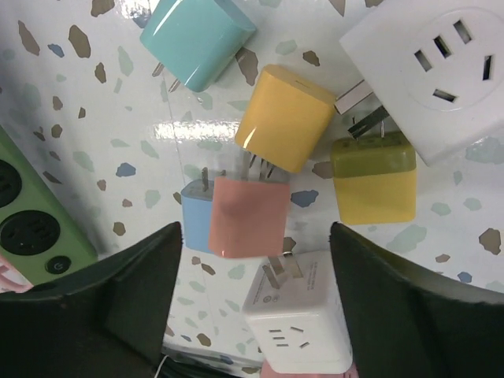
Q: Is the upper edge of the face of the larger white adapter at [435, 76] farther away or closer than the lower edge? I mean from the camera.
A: closer
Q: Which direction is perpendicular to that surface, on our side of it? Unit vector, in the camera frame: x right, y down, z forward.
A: x=-0.27, y=0.46, z=-0.85
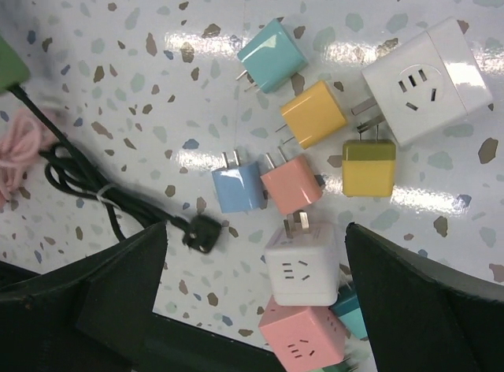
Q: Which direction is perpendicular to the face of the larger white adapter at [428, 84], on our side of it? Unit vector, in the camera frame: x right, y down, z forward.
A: x=-0.31, y=0.26, z=-0.92
